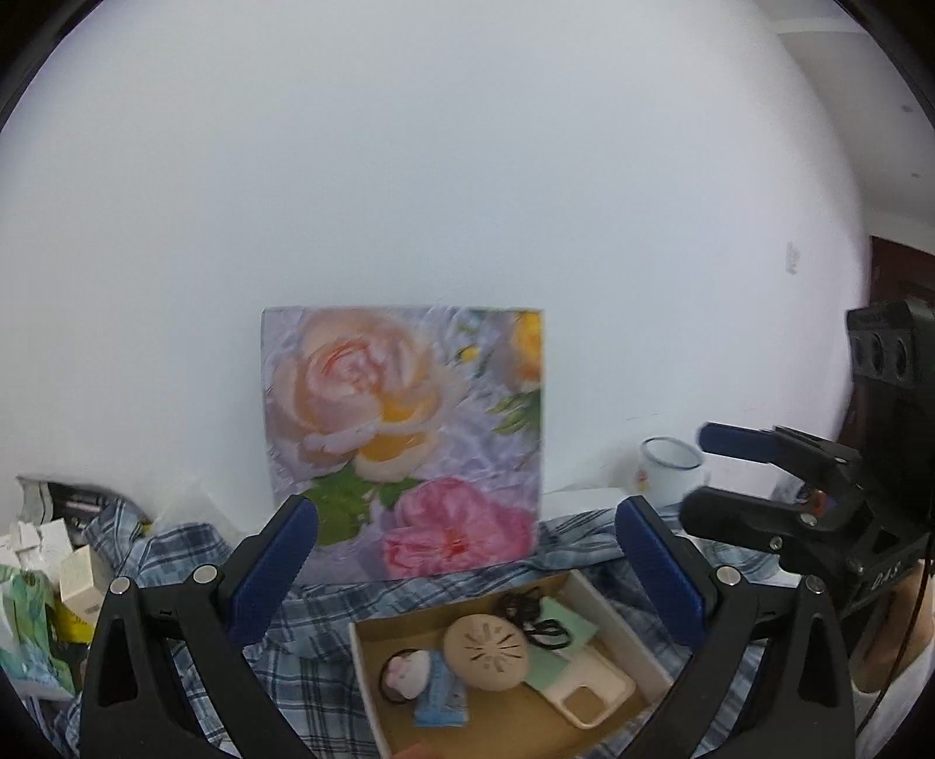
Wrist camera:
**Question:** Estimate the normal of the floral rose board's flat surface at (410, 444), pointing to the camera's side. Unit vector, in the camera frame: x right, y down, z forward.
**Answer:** x=0.28, y=0.03, z=-0.96

